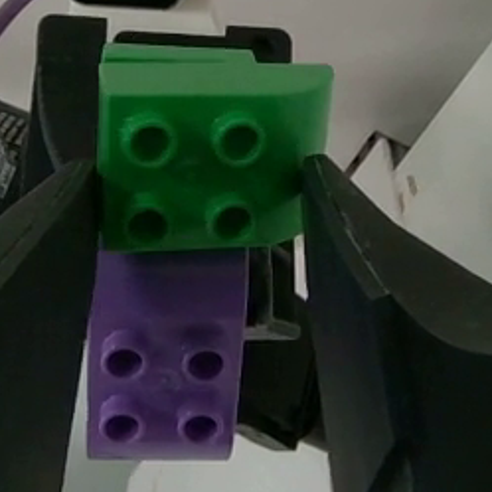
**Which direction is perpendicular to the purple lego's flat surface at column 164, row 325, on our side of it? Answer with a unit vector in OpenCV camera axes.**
x=0.12, y=0.46, z=-0.88

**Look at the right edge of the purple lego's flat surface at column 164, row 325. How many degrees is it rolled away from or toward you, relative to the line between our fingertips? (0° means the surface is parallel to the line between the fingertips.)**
Away by 6 degrees

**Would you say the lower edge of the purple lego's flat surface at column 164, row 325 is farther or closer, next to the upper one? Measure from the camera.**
Farther

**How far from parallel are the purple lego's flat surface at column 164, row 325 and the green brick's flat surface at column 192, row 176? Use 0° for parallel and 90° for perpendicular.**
1 degree

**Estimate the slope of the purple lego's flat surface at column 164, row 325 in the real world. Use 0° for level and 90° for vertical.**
87 degrees

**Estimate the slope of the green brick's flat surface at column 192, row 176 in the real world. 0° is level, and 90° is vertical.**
86 degrees

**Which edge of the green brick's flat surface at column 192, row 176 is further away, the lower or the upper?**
Lower

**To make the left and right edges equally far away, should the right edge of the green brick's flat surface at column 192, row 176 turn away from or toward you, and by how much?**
Turn it toward me by 4 degrees

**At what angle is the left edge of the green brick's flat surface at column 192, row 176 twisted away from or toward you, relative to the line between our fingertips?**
Toward by 6 degrees

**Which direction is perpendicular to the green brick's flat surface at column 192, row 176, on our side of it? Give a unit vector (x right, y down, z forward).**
x=0.13, y=0.48, z=-0.87

